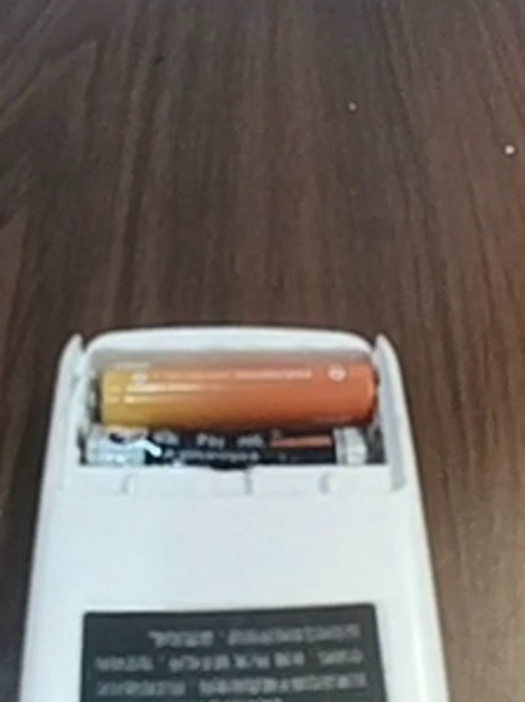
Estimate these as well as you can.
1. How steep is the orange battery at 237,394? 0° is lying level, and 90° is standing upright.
1 deg
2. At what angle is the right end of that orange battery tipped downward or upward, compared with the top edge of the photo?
up by 2 deg
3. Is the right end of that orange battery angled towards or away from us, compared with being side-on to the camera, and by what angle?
away by 5 deg
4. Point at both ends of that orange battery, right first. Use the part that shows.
375,389 and 99,399
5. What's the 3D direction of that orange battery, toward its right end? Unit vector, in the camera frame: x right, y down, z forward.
(0.99, -0.03, 0.11)
